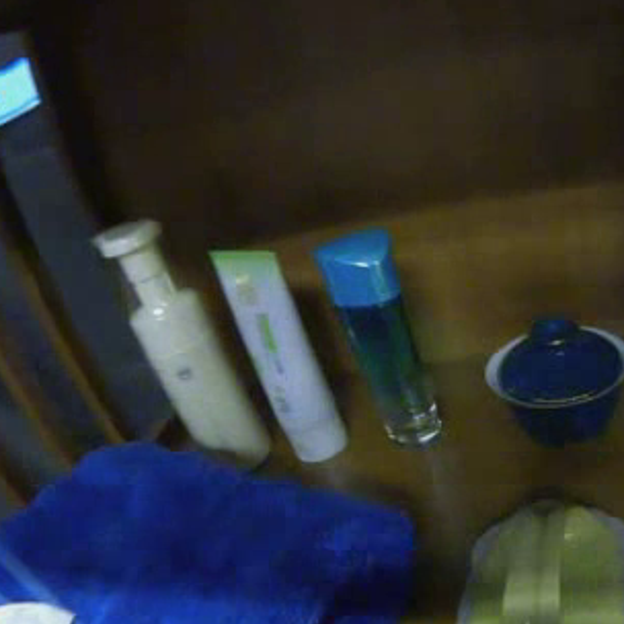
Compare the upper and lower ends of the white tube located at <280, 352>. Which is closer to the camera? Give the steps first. Ends: upper <238, 243>; lower <327, 459>
Axis, lower to upper (right, down, forward): x=-0.30, y=-0.92, z=-0.26
Result: upper
